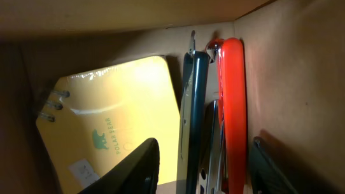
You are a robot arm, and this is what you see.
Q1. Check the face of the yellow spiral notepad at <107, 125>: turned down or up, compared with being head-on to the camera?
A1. down

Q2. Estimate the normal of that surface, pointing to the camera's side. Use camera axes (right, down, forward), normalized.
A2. [-0.07, 0.24, -0.97]

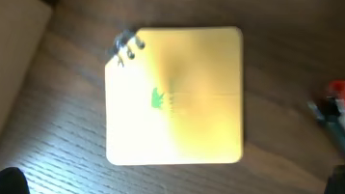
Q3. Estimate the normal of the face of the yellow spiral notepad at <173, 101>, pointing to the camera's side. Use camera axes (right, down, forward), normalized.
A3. [0.00, 0.07, -1.00]

